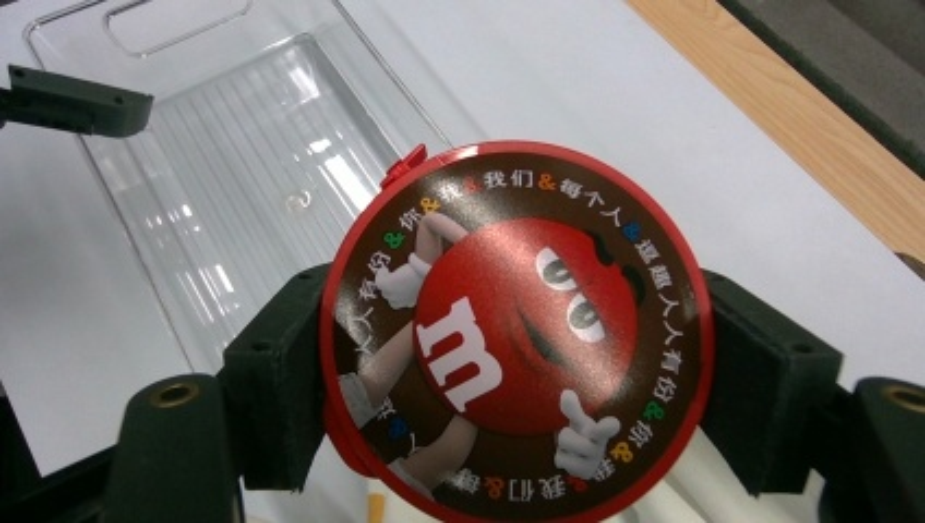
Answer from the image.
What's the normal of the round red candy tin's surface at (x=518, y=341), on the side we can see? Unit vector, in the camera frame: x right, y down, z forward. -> x=-0.01, y=-0.08, z=-1.00
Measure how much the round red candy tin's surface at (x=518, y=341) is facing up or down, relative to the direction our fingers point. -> 22° up
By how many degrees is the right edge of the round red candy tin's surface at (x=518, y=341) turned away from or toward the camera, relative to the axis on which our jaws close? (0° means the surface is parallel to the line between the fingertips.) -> 1° toward
